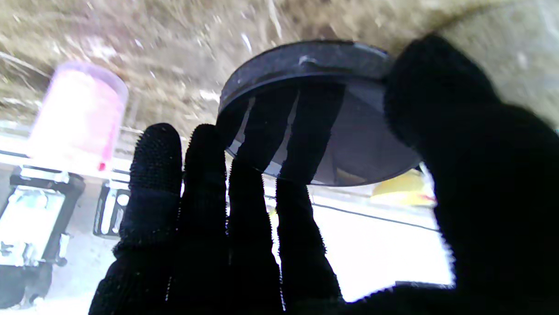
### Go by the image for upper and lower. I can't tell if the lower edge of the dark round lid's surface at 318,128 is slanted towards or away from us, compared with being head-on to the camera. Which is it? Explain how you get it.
Normal (right, down, forward): x=-0.10, y=0.80, z=-0.58
Result: Away.

